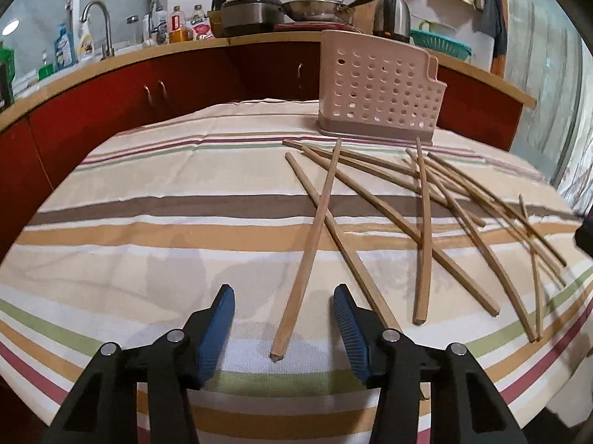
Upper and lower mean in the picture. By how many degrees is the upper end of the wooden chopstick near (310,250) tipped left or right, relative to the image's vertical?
Right by 16 degrees.
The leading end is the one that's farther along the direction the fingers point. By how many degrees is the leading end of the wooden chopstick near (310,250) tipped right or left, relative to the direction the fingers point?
Right by 19 degrees.
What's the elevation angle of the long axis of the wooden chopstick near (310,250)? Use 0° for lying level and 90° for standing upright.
1 degree.
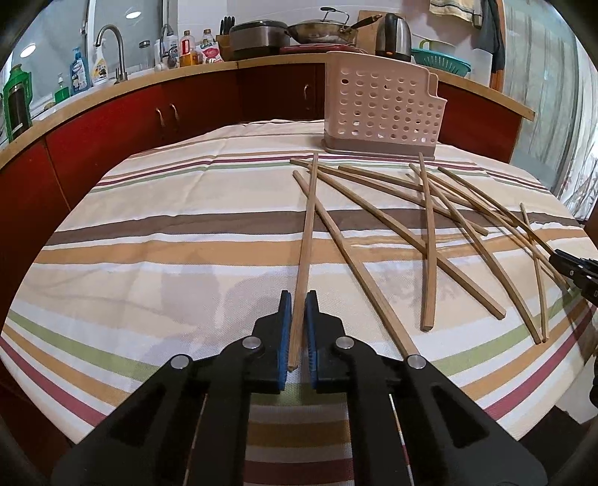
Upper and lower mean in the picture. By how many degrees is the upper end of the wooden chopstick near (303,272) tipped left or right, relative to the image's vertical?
Right by 6 degrees.
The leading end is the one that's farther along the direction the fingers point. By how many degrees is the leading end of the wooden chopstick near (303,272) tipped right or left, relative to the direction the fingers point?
Right by 7 degrees.
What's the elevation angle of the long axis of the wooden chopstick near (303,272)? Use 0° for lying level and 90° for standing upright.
1 degree.
